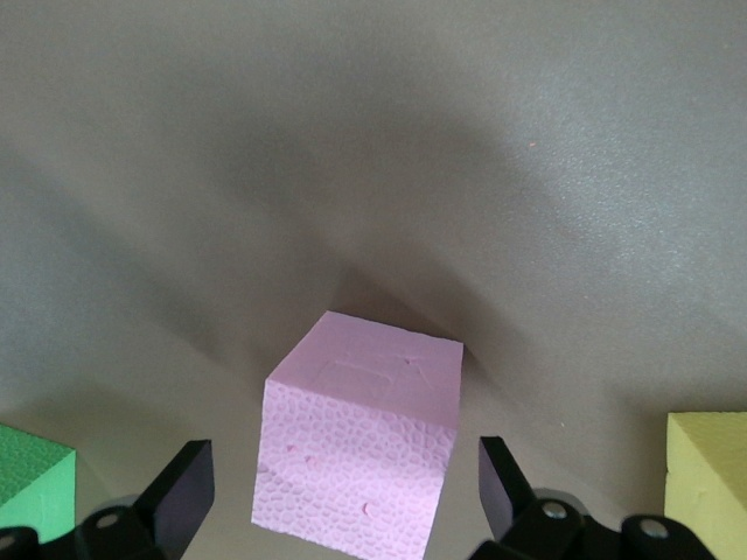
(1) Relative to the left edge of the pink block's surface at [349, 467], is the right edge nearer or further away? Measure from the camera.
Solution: Nearer.
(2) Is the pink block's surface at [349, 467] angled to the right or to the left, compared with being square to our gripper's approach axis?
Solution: Left.
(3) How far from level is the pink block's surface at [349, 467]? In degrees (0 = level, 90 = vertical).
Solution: 3°.
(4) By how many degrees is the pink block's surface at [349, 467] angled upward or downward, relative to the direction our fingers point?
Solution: 7° down.
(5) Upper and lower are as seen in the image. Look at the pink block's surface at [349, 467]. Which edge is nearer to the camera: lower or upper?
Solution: Upper.
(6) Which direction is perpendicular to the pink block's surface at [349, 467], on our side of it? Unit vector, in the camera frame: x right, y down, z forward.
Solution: (-0.21, 0.23, -0.95)
